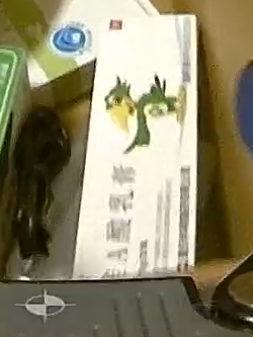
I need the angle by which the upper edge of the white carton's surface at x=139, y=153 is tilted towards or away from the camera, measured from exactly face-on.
Away from the camera by 30°.
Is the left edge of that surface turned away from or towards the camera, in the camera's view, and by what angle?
Away from the camera by 1°.
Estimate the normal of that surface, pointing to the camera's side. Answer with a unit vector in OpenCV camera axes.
[-0.03, -0.49, -0.87]
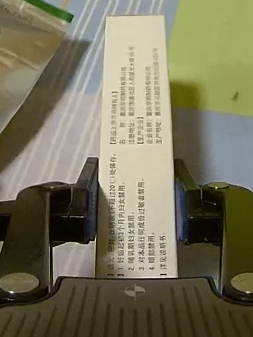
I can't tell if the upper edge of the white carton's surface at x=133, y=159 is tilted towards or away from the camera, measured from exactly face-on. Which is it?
Away from the camera.
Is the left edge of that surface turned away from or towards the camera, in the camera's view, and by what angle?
Away from the camera by 4°.
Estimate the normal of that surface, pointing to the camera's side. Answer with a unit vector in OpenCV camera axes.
[-0.08, -0.35, -0.93]
